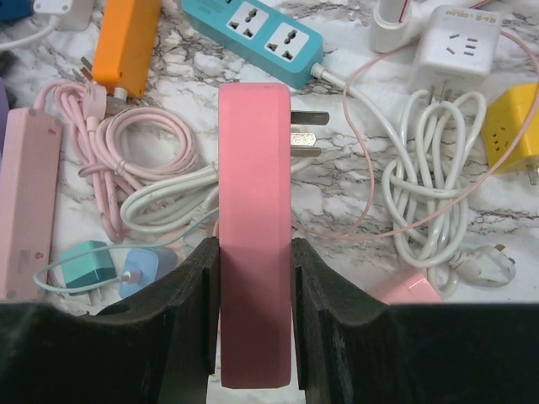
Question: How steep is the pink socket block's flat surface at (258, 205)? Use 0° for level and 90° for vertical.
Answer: 12 deg.

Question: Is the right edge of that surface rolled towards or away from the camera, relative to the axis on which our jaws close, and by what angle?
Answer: Away from the camera by 2 deg.

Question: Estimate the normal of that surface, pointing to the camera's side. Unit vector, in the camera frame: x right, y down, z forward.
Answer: (0.03, -0.07, -1.00)

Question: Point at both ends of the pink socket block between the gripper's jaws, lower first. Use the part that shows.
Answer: (254, 388) and (254, 83)

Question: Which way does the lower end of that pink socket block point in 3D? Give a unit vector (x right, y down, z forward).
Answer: (0.00, 1.00, -0.07)

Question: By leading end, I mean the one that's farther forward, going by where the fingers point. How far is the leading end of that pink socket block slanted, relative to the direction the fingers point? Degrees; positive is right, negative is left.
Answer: 1

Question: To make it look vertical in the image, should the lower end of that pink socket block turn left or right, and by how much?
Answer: 0 deg.

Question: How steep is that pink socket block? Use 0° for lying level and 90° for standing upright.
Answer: 6 deg.

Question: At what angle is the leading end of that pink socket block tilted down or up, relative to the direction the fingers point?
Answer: Up by 36 deg.

